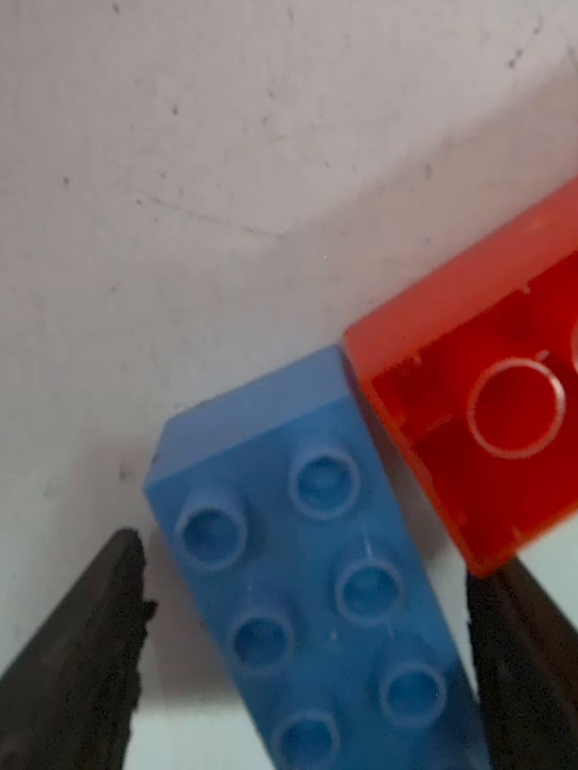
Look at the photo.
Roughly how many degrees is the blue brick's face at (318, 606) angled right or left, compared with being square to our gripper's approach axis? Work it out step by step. Normal (right, down, forward): [0.04, 0.35, -0.93]
Fingers: [0.01, -0.65, 0.76]
Result: 3° right
